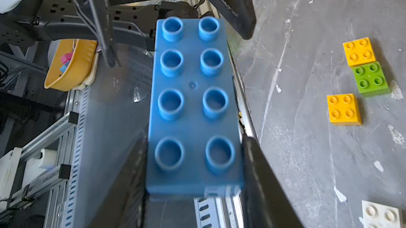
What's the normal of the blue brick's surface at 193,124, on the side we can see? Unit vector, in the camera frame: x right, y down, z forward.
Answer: (0.04, -0.33, -0.94)
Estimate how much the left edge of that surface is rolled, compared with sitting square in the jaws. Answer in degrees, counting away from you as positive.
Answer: 0
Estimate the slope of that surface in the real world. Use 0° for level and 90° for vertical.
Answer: 39°
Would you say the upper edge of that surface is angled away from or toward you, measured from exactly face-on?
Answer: away
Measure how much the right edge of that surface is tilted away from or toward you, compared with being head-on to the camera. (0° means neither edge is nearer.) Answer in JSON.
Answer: {"direction": "away", "degrees": 1}
